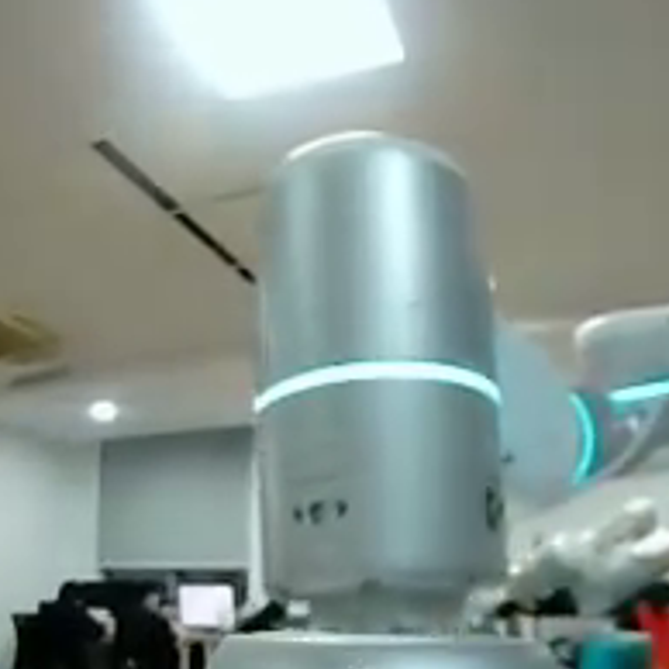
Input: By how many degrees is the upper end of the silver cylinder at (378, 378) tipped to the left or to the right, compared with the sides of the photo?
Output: 2° left.
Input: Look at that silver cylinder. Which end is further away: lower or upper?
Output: Upper.
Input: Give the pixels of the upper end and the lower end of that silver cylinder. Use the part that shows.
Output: (368, 134) and (389, 623)
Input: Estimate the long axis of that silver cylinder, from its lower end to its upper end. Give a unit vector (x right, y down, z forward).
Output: [-0.03, -0.94, 0.35]
